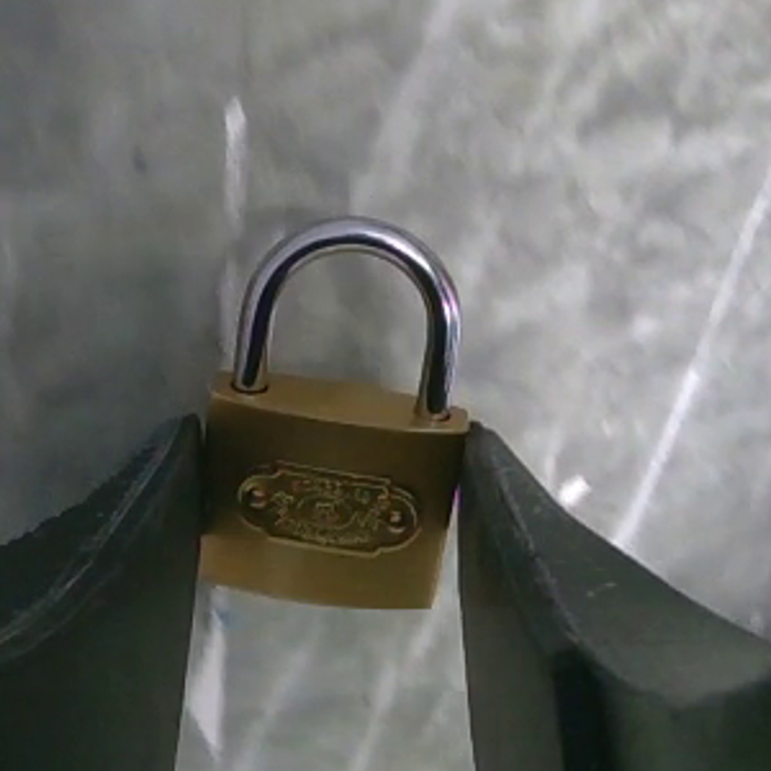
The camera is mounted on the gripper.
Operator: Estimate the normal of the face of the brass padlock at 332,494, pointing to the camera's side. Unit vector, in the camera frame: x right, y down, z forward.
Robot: x=-0.01, y=0.45, z=-0.89
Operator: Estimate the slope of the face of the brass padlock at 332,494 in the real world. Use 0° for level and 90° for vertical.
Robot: 37°
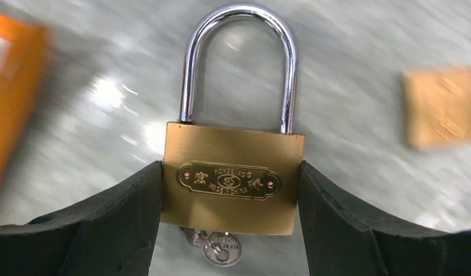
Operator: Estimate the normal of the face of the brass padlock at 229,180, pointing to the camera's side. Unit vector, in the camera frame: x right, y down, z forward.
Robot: x=-0.03, y=0.06, z=-1.00
